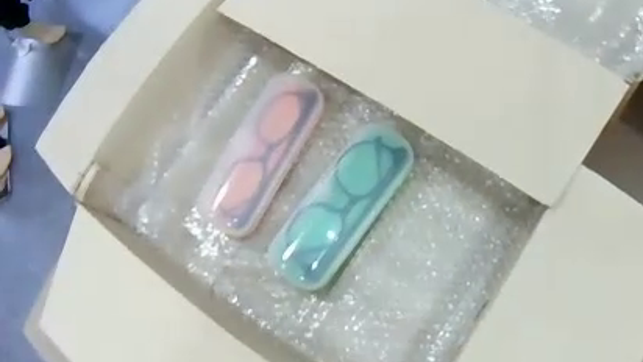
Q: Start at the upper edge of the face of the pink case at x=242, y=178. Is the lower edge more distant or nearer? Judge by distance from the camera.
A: Nearer.
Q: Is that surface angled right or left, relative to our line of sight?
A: Left.
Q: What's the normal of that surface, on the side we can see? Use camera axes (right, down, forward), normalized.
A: x=-0.29, y=-0.29, z=-0.91
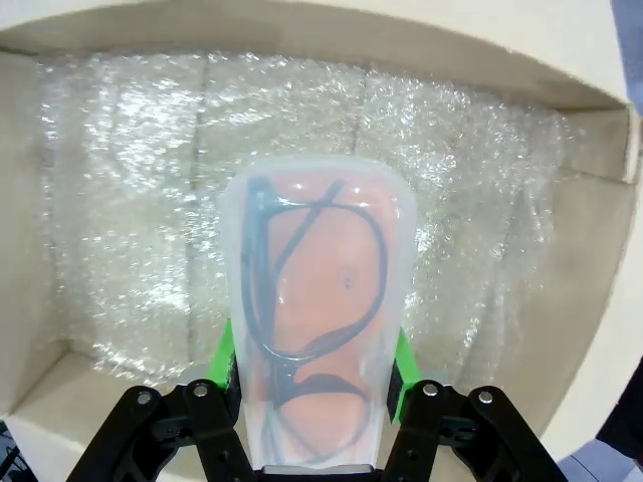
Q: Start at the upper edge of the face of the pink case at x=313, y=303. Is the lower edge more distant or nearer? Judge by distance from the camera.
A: More distant.
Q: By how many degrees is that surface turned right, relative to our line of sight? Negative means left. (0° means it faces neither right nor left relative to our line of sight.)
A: 2
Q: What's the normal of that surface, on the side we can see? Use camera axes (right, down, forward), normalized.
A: x=0.05, y=0.19, z=-0.98
